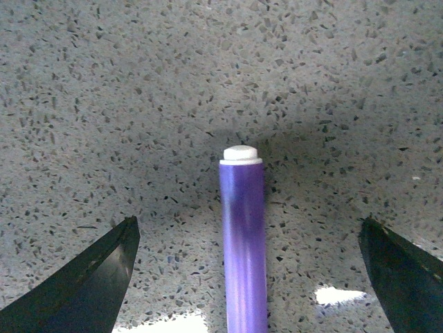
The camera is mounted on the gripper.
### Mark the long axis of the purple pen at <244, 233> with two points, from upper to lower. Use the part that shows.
<241, 145> and <247, 332>

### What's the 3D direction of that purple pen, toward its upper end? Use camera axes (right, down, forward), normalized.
x=-0.04, y=-1.00, z=-0.08

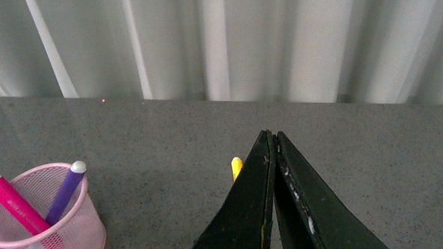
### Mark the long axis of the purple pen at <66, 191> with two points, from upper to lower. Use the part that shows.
<82, 161> and <48, 224>

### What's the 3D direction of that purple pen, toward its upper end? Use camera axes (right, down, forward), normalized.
x=0.50, y=-0.79, z=-0.35

